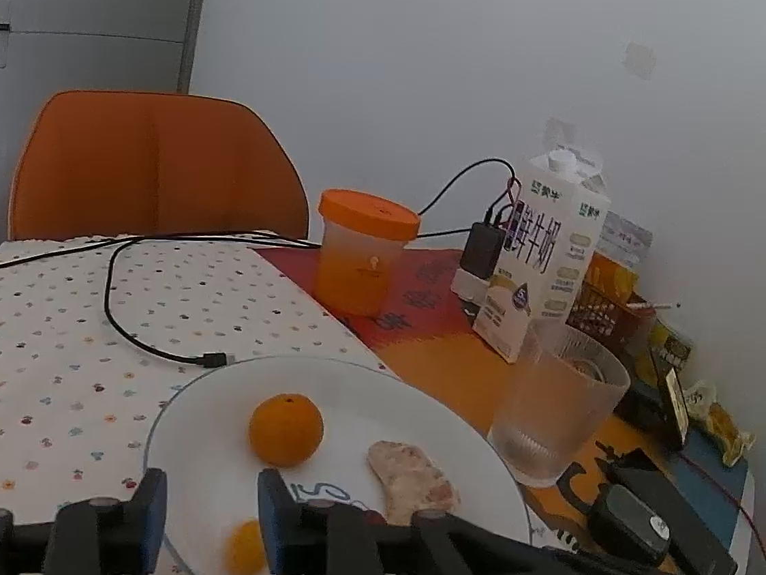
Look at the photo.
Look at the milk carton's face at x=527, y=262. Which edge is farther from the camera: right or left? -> left
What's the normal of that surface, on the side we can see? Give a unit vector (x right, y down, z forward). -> [-0.82, -0.04, -0.57]
